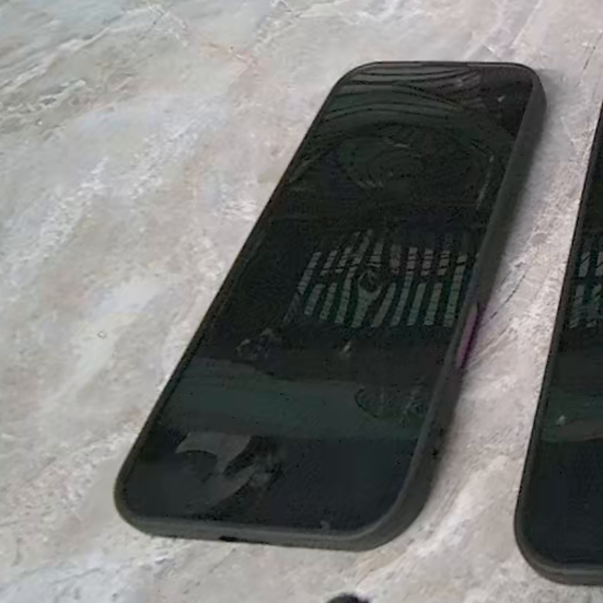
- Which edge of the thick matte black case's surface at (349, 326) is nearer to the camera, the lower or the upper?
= The lower edge
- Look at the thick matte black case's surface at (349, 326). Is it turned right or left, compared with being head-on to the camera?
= Left
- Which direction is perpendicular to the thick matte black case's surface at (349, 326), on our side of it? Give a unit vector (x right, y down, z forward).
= x=-0.42, y=-0.56, z=-0.72
